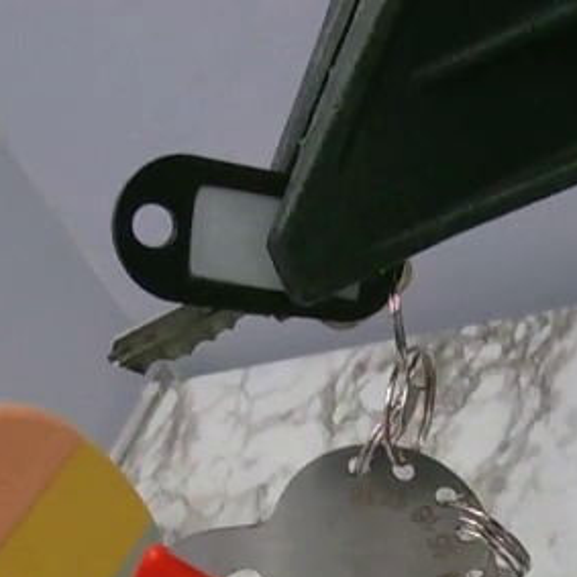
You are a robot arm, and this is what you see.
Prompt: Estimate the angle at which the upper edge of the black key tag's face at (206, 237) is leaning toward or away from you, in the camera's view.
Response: away by 5°

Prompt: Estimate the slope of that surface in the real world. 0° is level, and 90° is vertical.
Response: 75°

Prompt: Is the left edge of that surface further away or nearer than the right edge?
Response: nearer

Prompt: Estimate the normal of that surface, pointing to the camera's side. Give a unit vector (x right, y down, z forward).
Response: x=0.39, y=-0.04, z=-0.92

